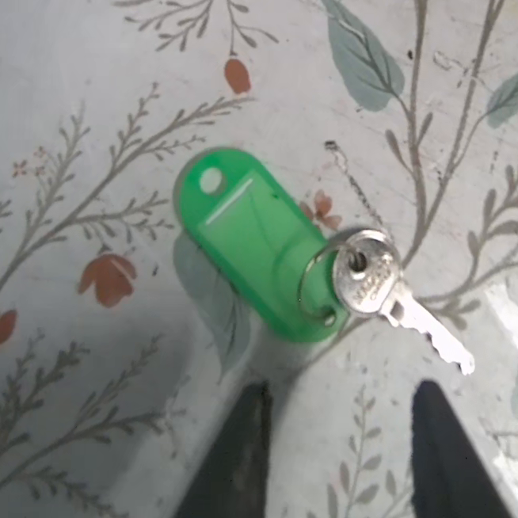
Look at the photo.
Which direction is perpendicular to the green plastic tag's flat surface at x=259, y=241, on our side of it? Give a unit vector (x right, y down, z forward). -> [-0.02, 0.11, -0.99]
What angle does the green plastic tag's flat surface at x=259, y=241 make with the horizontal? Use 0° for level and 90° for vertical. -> 1 degree.
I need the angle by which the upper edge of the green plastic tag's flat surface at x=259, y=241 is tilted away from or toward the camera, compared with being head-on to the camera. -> Toward the camera by 4 degrees.
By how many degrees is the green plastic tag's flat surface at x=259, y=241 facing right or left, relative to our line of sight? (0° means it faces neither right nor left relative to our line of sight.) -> Left by 1 degree.
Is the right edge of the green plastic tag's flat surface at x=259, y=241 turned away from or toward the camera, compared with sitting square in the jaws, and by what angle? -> Away from the camera by 6 degrees.
